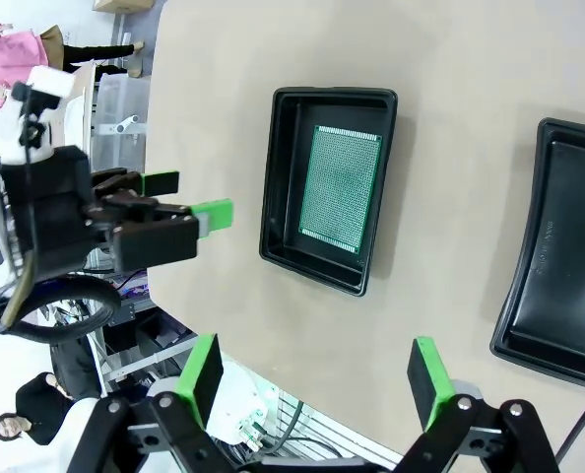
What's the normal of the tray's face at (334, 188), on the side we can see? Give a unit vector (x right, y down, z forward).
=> [-0.64, 0.14, -0.76]
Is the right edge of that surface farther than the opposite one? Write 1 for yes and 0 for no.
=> 0
